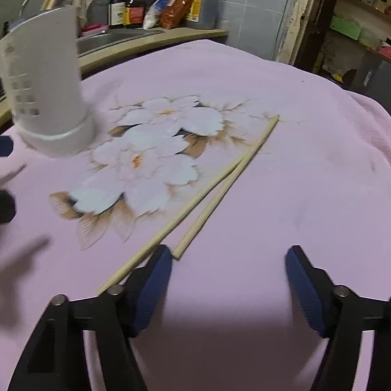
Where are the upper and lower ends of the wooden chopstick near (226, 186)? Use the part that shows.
(279, 116) and (173, 257)
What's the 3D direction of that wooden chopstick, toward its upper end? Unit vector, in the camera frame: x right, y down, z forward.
[0.56, -0.66, 0.51]
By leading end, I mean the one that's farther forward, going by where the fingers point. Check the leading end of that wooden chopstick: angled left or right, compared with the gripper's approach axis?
Right.
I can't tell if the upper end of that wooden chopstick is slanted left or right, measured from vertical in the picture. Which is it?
Right.
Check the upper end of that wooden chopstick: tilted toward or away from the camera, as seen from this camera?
Away from the camera.
